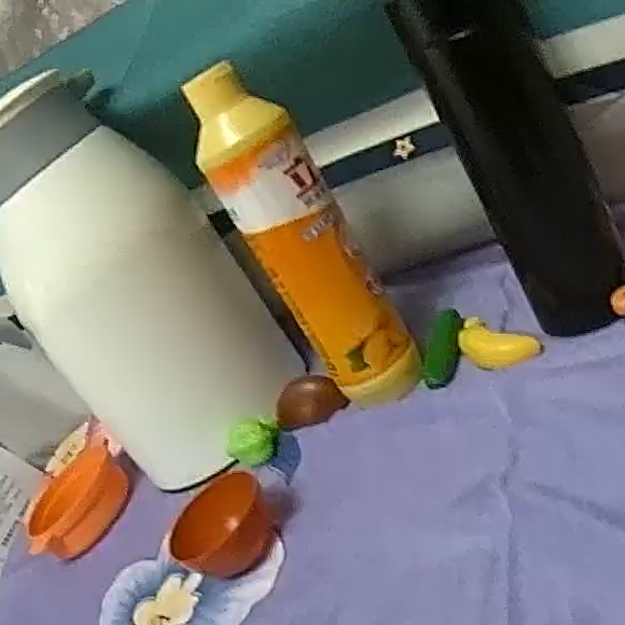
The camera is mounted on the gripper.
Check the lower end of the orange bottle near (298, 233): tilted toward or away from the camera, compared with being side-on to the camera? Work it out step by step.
Ends: lower (397, 399); upper (205, 70)
Axis, upper to lower (right, down, forward): [0.51, 0.81, 0.30]
Result: Away.
